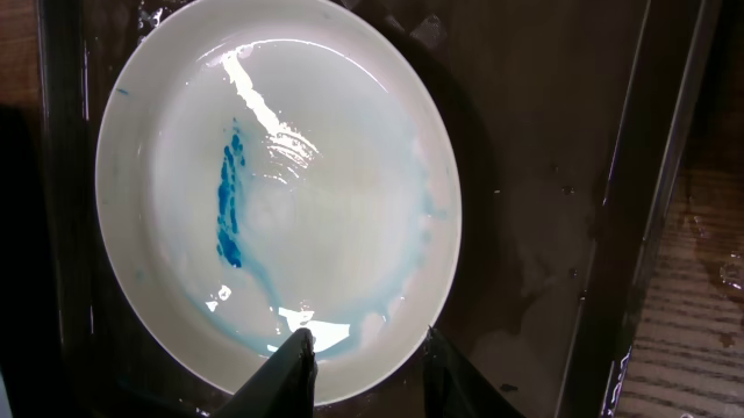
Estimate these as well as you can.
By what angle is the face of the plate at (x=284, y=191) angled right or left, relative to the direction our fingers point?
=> Left by 19 degrees
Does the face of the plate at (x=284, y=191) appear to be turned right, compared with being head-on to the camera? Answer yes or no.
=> No
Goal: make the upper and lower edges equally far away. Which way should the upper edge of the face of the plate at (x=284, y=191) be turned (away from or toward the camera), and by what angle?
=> Turn it away from the camera by 7 degrees
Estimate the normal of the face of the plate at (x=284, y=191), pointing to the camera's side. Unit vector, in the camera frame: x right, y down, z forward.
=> [-0.32, 0.14, -0.94]
